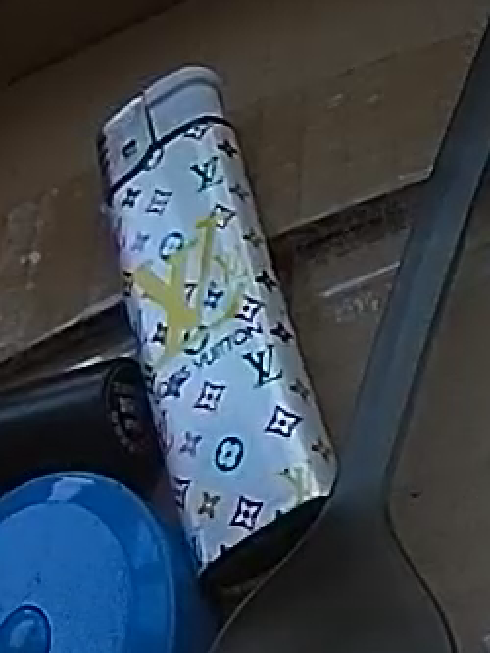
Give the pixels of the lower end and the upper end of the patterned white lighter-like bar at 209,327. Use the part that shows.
281,575 and 157,74
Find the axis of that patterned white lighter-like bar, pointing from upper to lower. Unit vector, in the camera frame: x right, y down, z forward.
x=0.23, y=0.77, z=-0.59
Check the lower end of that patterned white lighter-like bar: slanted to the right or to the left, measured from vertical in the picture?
To the right
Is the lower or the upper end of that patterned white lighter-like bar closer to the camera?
The lower end
